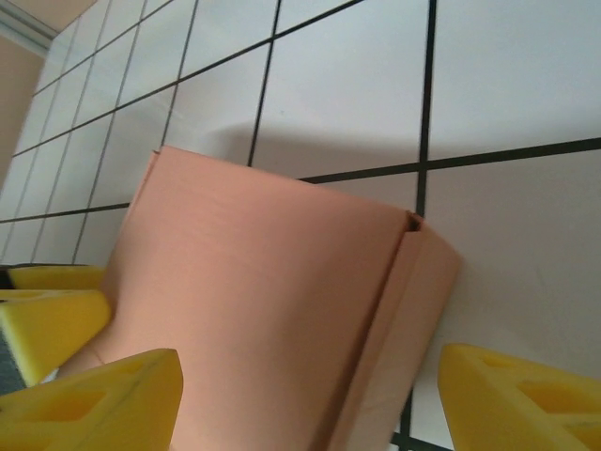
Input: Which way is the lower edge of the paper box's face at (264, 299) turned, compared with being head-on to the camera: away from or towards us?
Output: Towards us
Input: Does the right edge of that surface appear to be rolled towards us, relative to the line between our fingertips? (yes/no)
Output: Yes
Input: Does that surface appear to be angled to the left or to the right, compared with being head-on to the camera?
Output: To the left
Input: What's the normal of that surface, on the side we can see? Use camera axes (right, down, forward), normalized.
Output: [-0.59, -0.28, -0.76]
